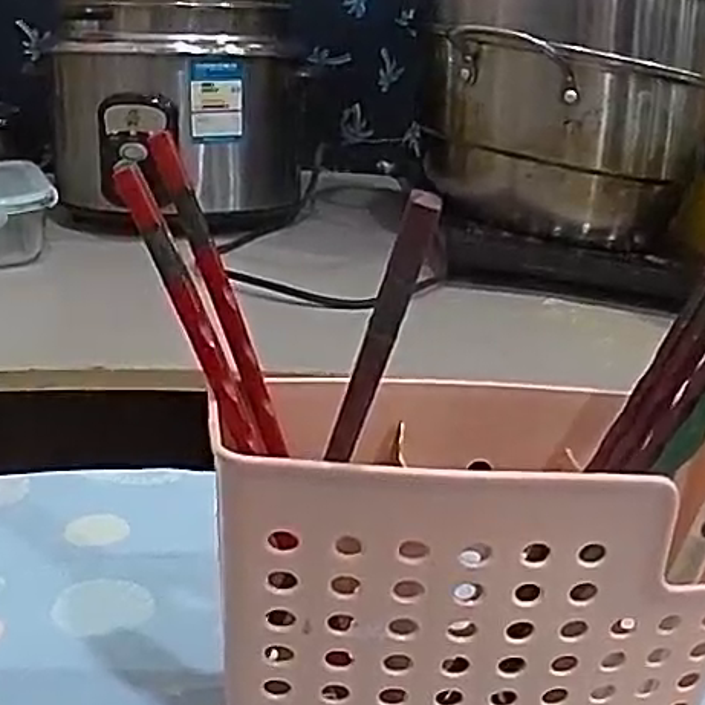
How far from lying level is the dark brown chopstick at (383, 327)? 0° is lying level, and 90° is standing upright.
69 deg.
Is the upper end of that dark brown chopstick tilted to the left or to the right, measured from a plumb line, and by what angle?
13 deg right.
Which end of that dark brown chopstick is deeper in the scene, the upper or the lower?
Lower.
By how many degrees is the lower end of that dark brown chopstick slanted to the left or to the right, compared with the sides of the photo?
19 deg left.
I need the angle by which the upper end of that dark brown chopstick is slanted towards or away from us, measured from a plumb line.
17 deg towards.
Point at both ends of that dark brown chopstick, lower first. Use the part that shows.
(334, 463) and (428, 192)
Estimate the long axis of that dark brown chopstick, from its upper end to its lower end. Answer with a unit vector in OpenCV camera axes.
(-0.26, 0.76, 0.60)
